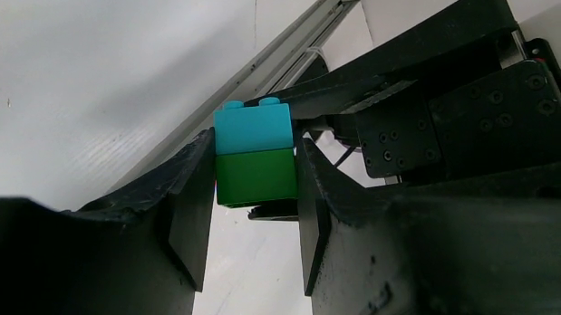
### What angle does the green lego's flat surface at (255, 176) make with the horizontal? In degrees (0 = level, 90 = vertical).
48 deg.

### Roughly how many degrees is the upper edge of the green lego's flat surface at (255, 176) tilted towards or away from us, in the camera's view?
0 deg.

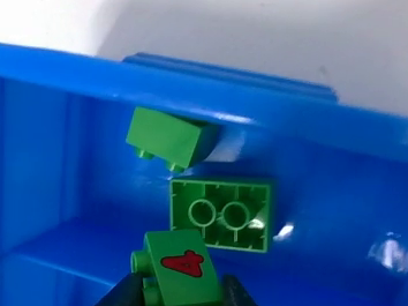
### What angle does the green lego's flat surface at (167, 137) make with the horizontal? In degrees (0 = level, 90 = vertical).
3 deg.

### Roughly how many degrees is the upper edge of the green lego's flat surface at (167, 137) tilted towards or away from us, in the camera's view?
6 deg towards.

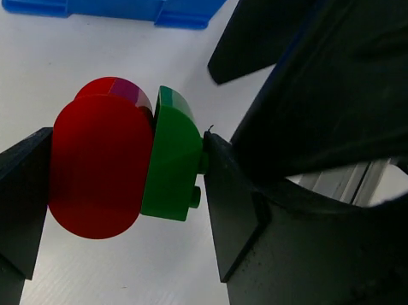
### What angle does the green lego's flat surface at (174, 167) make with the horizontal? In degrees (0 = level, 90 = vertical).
34 deg.

